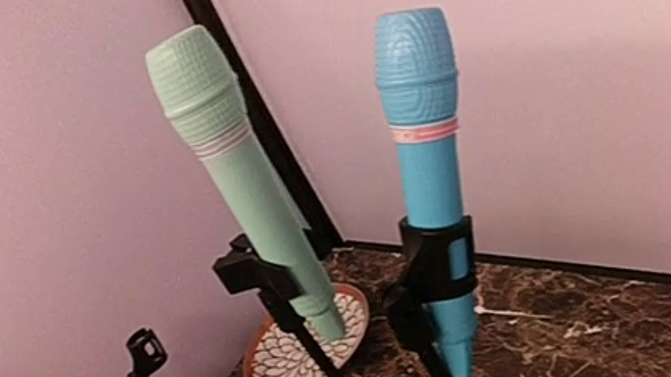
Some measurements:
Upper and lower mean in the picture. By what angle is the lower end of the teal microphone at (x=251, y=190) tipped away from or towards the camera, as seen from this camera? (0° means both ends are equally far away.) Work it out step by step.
Ends: lower (x=343, y=335); upper (x=168, y=39)
Axis, upper to lower (right, down, forward): [0.41, 0.79, 0.46]
Result: Away by 25 degrees.
